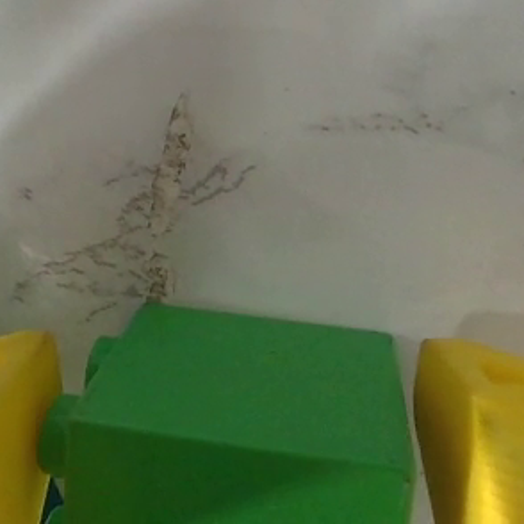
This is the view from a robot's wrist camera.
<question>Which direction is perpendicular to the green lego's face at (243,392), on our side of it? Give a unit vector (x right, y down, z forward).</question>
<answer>x=0.08, y=-0.93, z=-0.37</answer>
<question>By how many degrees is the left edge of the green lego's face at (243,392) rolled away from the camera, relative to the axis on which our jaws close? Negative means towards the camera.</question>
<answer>-4</answer>
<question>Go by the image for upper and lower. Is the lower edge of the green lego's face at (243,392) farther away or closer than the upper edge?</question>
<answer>Closer</answer>
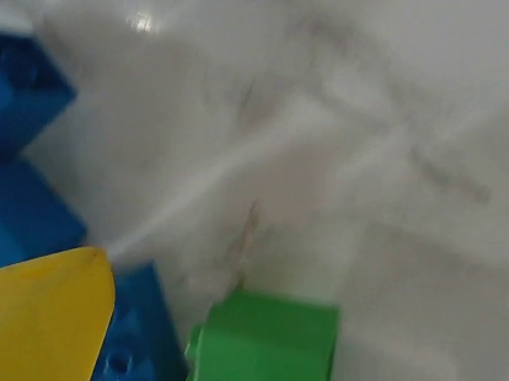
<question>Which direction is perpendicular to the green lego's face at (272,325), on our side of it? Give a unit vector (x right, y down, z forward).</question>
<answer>x=0.09, y=-0.97, z=-0.24</answer>
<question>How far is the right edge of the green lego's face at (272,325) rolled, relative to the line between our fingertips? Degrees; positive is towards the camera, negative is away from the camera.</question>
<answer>-6</answer>
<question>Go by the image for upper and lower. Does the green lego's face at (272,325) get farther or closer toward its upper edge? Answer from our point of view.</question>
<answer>Farther</answer>
